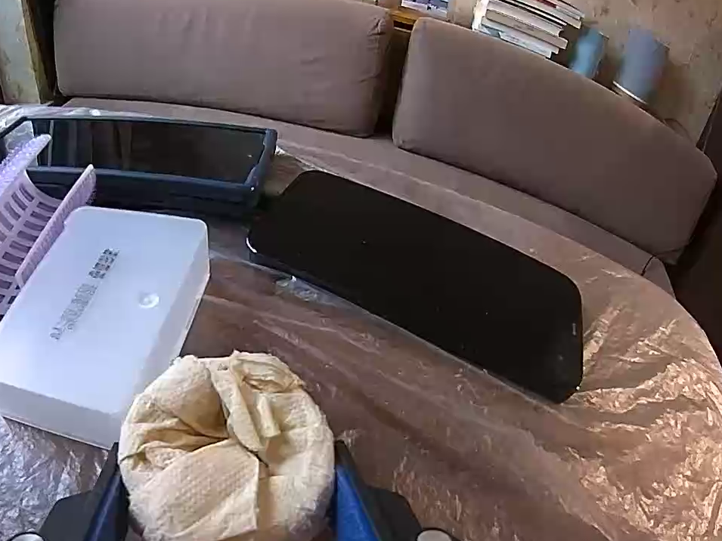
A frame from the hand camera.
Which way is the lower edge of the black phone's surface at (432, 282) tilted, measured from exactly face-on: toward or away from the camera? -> Toward the camera.
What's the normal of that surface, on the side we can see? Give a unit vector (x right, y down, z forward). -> [0.21, -0.69, -0.69]
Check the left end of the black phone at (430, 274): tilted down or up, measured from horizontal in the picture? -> Up.
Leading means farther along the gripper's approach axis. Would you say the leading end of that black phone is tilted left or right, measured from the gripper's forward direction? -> Left.
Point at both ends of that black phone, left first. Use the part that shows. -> (259, 203) and (592, 358)
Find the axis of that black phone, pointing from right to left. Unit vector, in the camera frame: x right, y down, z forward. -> [-0.91, -0.39, 0.11]
